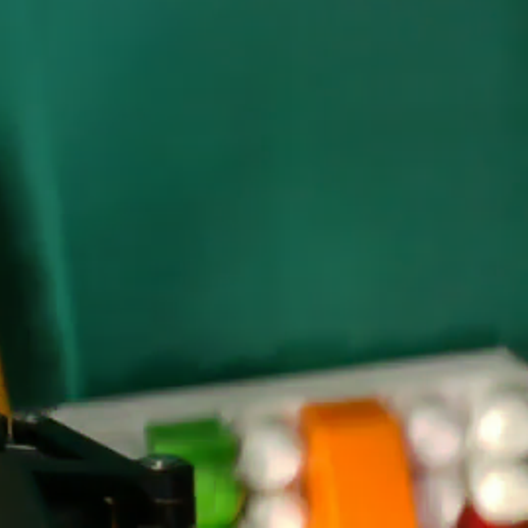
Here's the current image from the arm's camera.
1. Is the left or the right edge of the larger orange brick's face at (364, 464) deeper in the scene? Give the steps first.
Normal (right, down, forward): [0.26, 0.21, -0.94]
Result: the right edge
